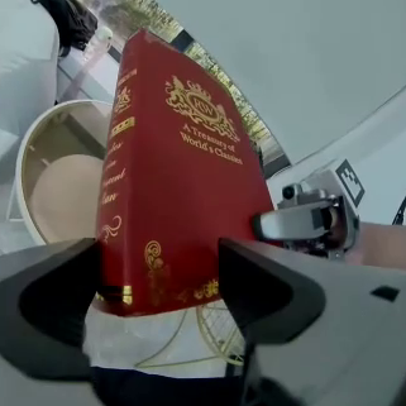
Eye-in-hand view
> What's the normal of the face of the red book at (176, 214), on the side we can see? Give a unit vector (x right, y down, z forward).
(0.72, -0.25, -0.64)
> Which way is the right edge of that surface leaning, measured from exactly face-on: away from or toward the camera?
away from the camera
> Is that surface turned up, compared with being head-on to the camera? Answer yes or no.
yes
